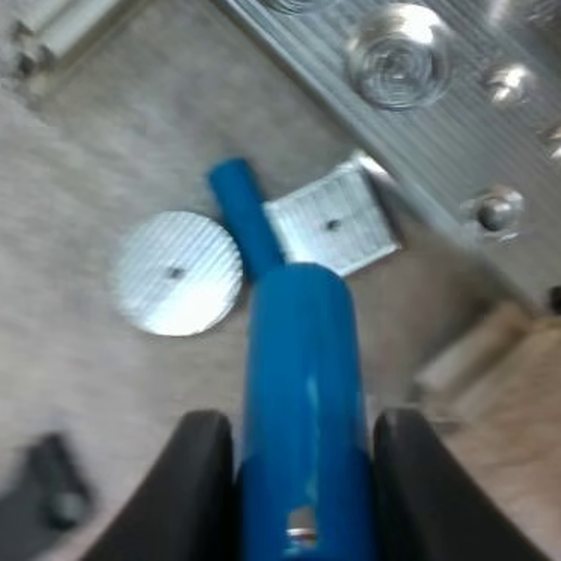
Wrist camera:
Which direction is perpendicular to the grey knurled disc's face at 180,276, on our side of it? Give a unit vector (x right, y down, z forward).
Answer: x=-0.10, y=-0.10, z=-0.99
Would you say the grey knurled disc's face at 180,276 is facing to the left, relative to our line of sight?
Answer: Yes
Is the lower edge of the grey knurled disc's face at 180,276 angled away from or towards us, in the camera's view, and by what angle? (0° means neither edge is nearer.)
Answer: Towards us by 6°
